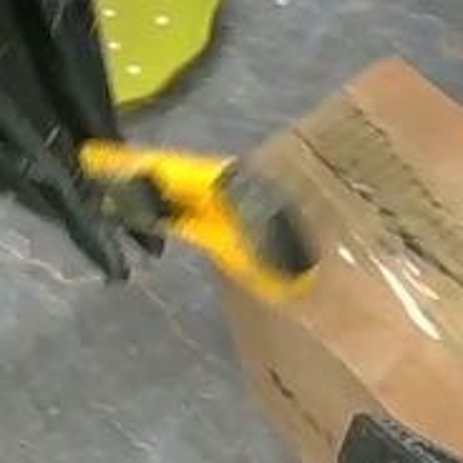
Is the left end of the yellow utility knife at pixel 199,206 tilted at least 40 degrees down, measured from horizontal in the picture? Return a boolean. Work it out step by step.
Ends: left 77,158; right 325,255
Result: false
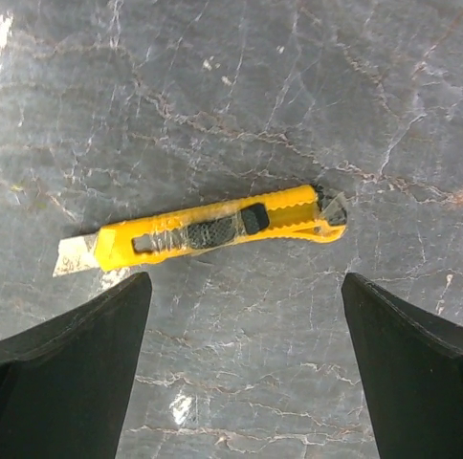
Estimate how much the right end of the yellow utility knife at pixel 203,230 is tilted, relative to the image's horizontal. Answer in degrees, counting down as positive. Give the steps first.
Ends: right 344,204; left 50,258
Result: -10
